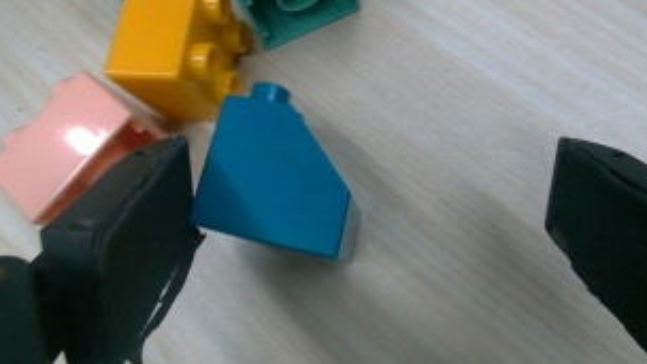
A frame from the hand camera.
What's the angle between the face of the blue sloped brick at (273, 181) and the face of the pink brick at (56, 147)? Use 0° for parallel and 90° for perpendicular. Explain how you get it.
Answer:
Normal (right, down, forward): x=-0.06, y=-0.19, z=-0.98
Other normal: x=-0.15, y=-0.18, z=-0.97
Result: 5 degrees
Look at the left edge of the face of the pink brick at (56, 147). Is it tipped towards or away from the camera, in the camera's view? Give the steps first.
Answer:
Normal (right, down, forward): x=-0.15, y=-0.18, z=-0.97
Result: away from the camera
